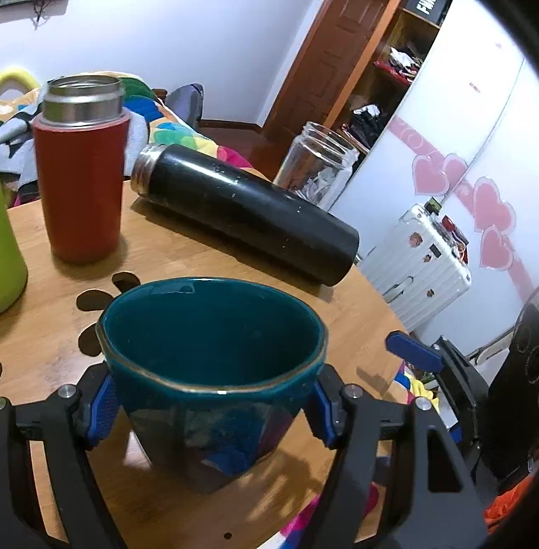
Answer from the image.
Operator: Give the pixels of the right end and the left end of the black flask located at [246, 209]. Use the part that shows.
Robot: [351, 266] and [136, 162]
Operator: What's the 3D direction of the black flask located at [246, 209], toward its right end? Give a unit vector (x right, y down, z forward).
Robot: (0.88, 0.43, 0.23)
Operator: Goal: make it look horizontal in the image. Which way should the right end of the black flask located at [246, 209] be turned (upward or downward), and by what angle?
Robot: turn it 26 degrees up
